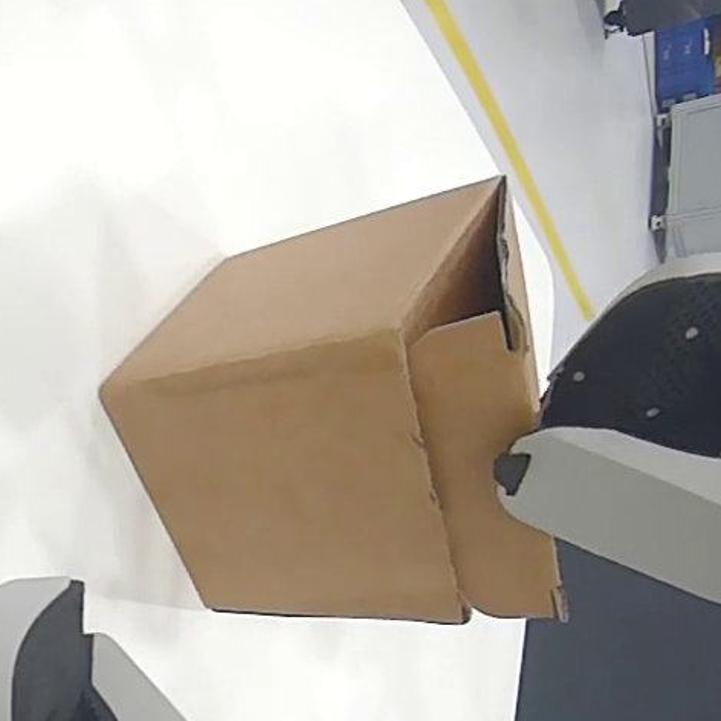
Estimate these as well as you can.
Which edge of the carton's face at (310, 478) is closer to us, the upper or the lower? upper
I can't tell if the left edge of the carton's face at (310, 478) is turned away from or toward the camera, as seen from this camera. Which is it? away
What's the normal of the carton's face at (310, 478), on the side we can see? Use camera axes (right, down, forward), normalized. (-0.27, 0.46, -0.85)
